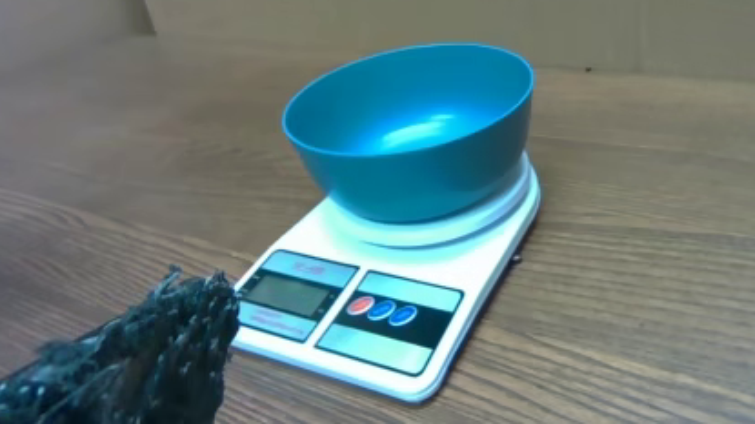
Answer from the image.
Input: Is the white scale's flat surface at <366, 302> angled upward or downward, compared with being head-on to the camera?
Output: upward
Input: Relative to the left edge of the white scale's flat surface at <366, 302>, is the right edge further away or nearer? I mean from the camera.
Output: nearer
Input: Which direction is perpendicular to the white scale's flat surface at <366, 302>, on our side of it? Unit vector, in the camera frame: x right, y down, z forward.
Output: [-0.27, -0.74, -0.62]
